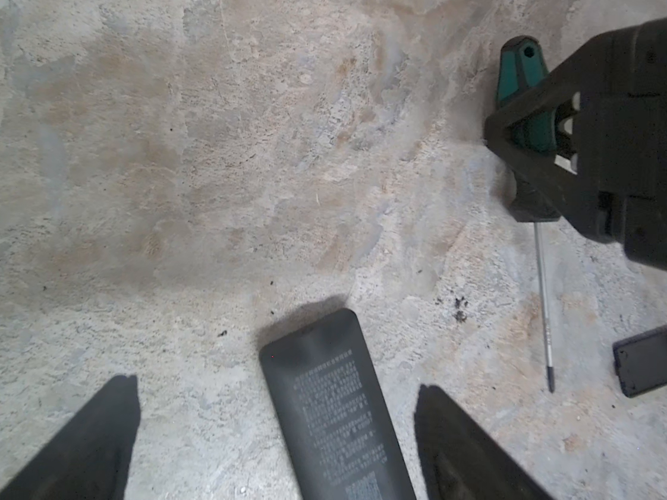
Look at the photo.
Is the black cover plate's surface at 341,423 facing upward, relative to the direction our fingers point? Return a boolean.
True

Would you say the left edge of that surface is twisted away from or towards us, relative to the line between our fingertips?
Towards us.

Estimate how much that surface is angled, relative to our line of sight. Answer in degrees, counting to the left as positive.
-24

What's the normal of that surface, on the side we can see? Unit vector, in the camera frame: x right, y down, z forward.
x=0.37, y=0.05, z=-0.93

